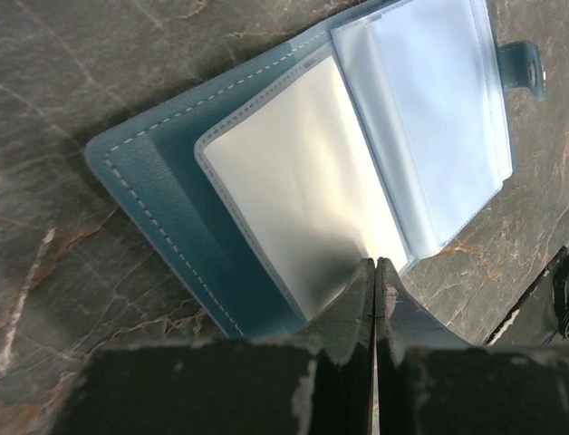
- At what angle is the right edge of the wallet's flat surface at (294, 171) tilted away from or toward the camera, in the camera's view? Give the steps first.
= Normal (right, down, forward): (0.45, 0.24, -0.86)
Result: away by 28°
